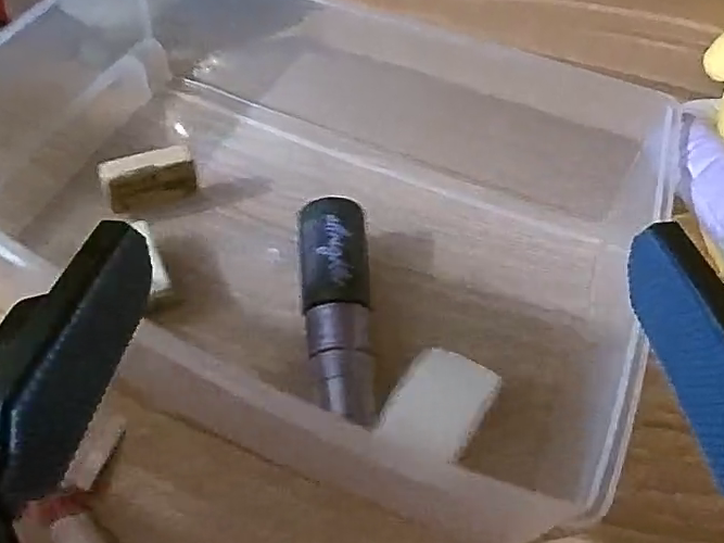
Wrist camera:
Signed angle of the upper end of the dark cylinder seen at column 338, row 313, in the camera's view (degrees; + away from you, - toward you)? 18
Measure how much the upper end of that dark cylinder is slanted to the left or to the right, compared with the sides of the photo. 5 degrees to the left
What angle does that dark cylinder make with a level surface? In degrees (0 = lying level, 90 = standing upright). 12 degrees
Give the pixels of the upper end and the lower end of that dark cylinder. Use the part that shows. column 328, row 197 and column 350, row 429
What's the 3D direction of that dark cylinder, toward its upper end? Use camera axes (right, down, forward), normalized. (-0.10, -0.93, 0.36)
